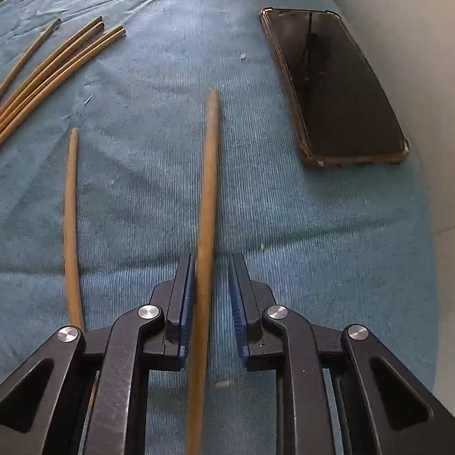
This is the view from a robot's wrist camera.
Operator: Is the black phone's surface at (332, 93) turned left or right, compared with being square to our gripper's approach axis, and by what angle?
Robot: left by 9°
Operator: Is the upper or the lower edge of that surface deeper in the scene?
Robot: the upper edge
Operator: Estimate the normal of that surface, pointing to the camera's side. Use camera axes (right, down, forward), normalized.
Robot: [-0.05, -0.21, -0.98]
